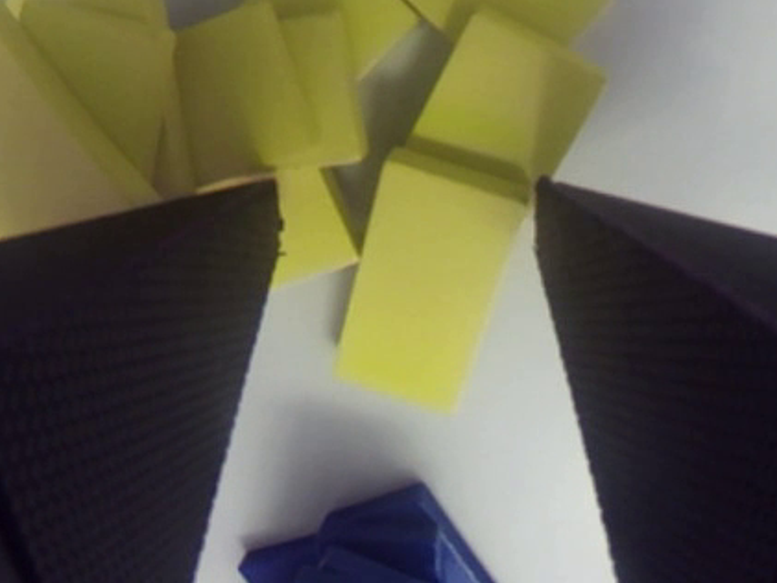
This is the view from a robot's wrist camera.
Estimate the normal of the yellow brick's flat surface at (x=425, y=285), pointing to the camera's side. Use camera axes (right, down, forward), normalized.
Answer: [-0.15, 0.41, -0.90]
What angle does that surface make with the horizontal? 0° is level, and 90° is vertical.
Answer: 4 degrees.
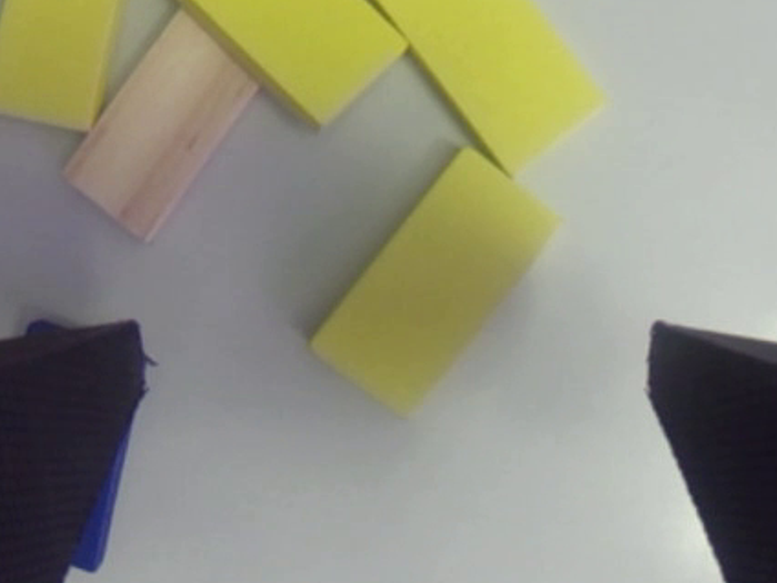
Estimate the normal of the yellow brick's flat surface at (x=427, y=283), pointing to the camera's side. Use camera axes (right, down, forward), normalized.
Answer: [0.06, 0.13, -0.99]
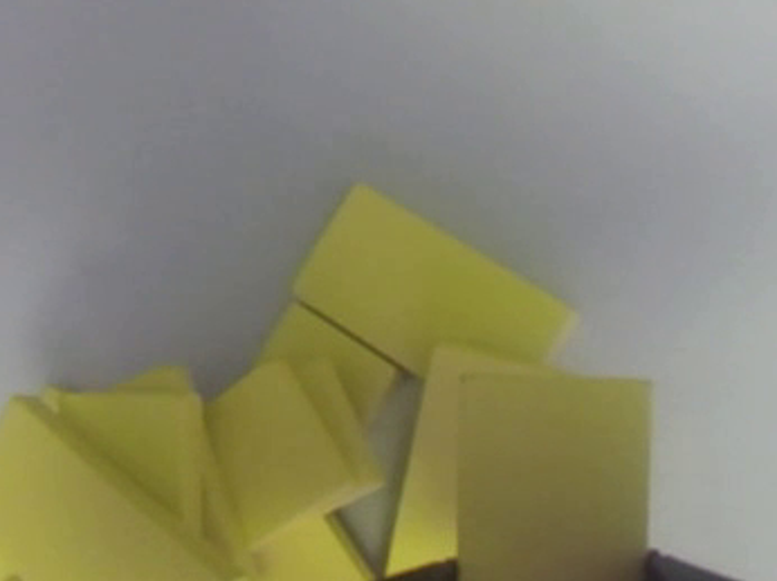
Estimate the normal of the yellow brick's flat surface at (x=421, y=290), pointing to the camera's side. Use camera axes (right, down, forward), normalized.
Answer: [-0.25, -0.15, -0.96]
